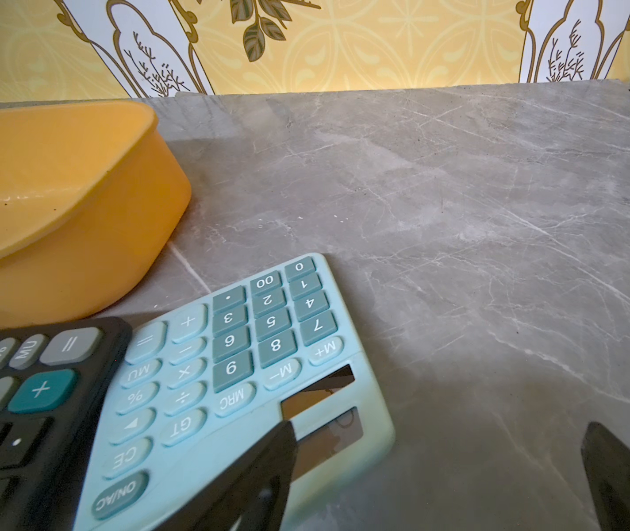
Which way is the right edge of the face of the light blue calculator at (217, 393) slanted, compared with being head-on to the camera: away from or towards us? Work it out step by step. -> Normal (right, down, forward): x=-0.30, y=-0.69, z=-0.65
Result: Towards us
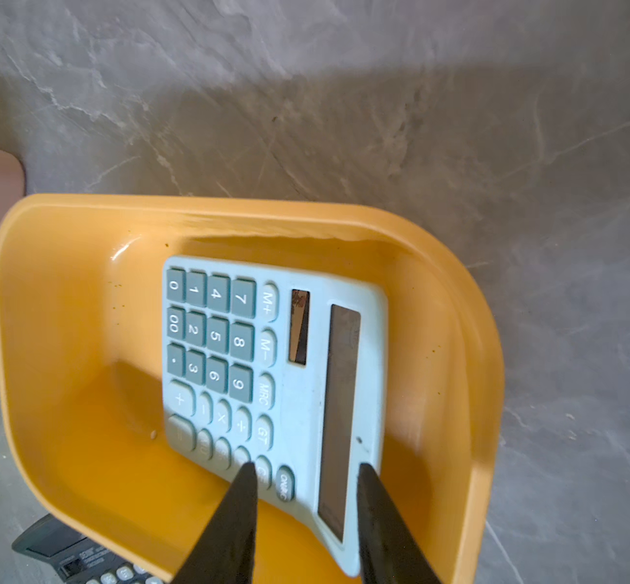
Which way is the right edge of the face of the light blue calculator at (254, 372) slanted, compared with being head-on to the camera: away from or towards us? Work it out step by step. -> Normal (right, down, forward): x=-0.48, y=0.12, z=-0.87
Result: Towards us
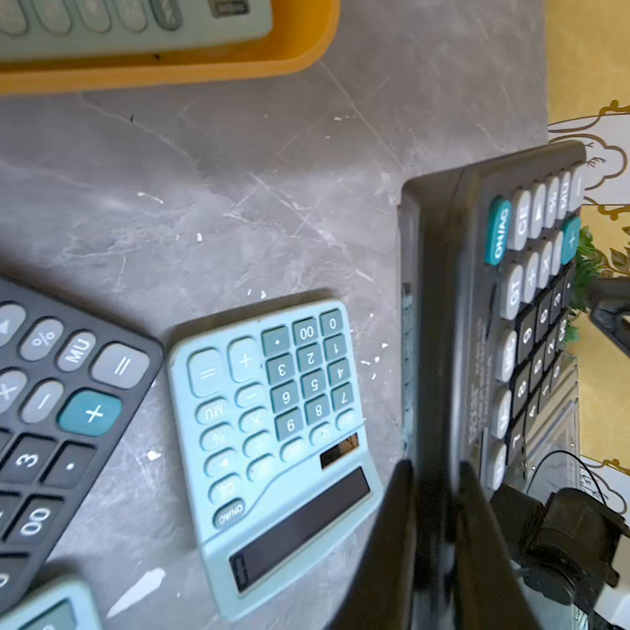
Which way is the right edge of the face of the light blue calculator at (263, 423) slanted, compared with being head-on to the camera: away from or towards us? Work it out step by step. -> Normal (right, down, forward): x=0.55, y=0.02, z=-0.83
Result: Away from us
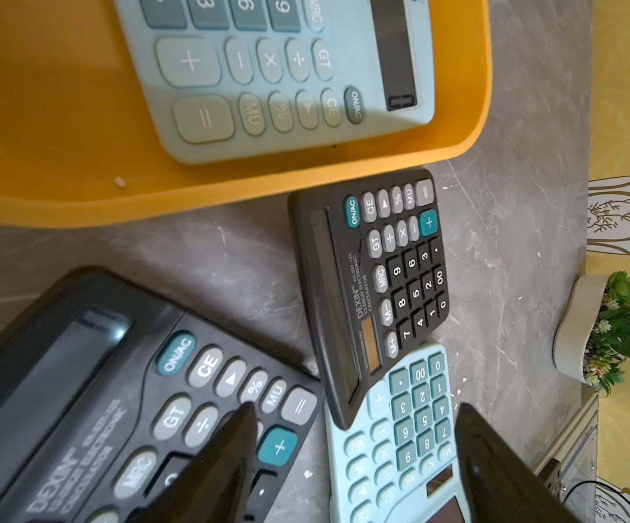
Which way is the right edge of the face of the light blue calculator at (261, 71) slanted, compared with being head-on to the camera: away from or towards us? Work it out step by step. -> Normal (right, down, forward): x=0.36, y=0.14, z=-0.92
Result: Away from us
